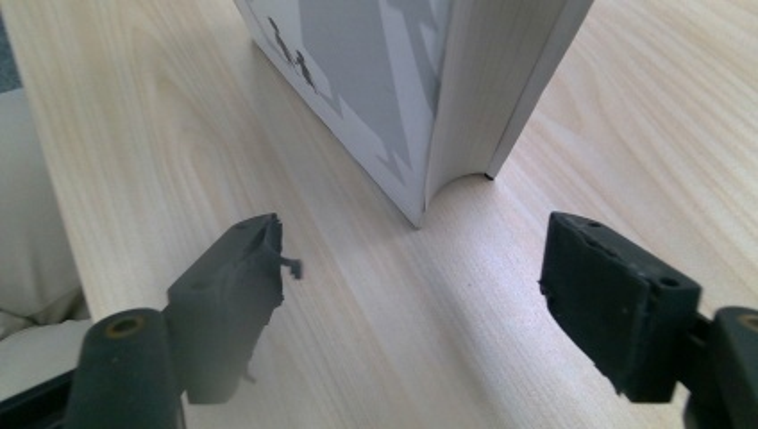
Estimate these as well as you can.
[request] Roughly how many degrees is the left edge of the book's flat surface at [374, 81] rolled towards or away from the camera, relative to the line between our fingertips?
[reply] 50° away
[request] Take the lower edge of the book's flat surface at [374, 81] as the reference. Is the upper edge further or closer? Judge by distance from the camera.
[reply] closer
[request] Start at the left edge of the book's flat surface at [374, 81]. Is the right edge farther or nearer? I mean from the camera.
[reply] nearer
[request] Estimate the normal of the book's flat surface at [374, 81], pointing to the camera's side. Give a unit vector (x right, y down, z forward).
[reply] (-0.77, 0.60, -0.21)
